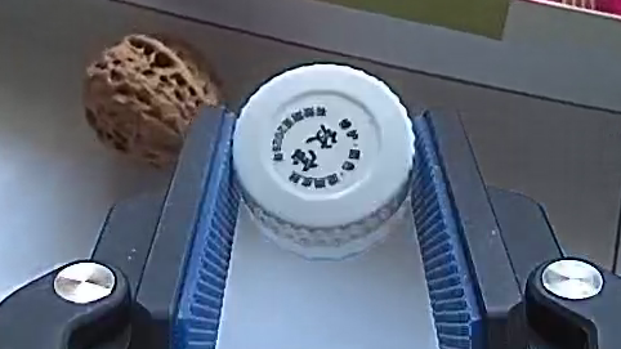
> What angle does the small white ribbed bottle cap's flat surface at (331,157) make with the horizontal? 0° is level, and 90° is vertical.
8 degrees.
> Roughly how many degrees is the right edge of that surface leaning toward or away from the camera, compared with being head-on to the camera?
Toward by 3 degrees.
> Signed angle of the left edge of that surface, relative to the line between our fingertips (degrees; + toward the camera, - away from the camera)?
-4
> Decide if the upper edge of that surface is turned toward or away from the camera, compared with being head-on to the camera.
Away.
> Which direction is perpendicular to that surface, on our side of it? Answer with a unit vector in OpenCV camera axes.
(-0.07, -0.28, -0.96)
